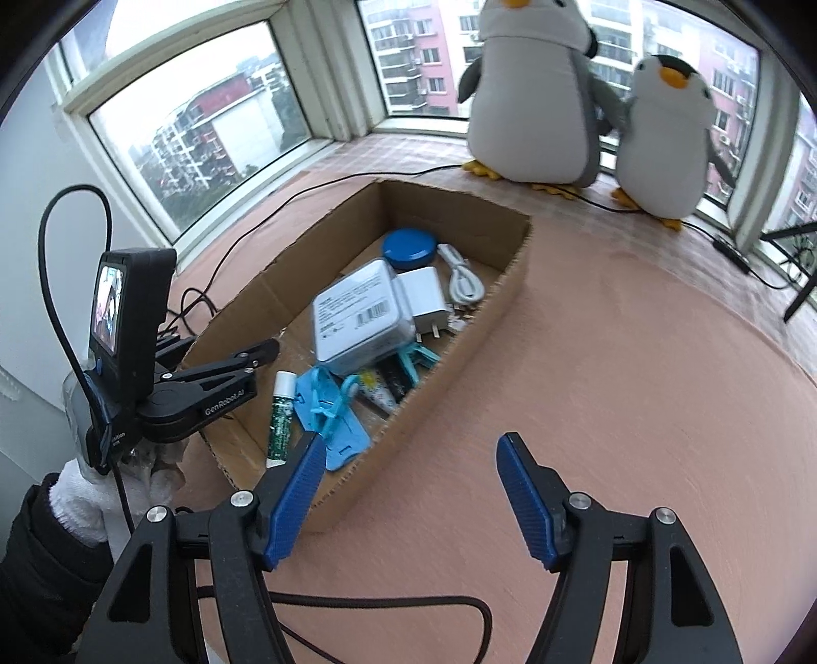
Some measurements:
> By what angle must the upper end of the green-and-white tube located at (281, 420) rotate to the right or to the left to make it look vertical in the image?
Turn it left by 8 degrees.
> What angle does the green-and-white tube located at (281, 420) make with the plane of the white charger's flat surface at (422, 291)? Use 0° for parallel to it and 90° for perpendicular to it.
13 degrees.
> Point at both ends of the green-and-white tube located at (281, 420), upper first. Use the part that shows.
(288, 371) and (275, 469)
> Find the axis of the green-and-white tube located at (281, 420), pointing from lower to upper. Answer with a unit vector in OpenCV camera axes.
(0.09, -0.93, 0.35)
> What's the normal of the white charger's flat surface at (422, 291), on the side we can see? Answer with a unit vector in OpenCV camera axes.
(-0.19, -0.56, -0.80)
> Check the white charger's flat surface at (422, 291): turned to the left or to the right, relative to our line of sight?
Left.
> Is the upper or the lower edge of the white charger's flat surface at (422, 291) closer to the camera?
Lower.
